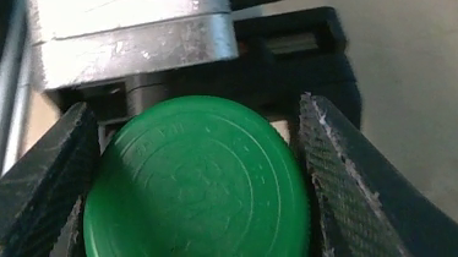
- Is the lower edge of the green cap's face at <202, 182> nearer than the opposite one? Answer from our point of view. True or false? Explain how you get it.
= Normal (right, down, forward): x=0.02, y=-0.25, z=-0.97
Result: True
